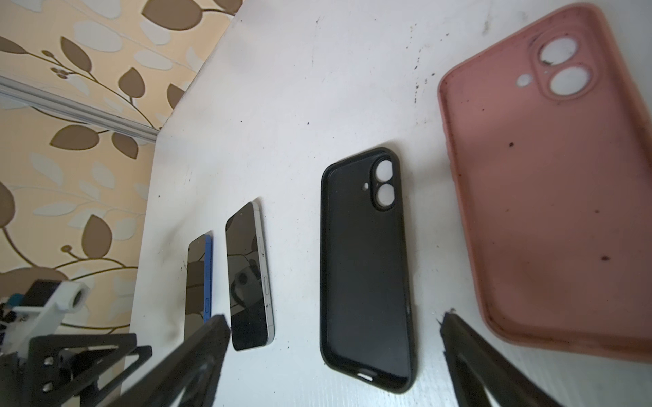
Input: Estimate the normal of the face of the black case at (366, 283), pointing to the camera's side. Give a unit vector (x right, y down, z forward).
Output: x=-0.67, y=-0.17, z=-0.73
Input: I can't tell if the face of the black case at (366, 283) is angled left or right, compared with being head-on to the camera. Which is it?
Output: Left.
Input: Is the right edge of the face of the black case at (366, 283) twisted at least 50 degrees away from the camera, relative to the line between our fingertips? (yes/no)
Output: No.
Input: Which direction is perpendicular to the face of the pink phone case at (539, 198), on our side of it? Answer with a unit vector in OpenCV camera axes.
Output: x=-0.68, y=-0.17, z=-0.72
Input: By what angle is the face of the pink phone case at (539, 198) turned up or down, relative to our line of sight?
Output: Up by 11 degrees.
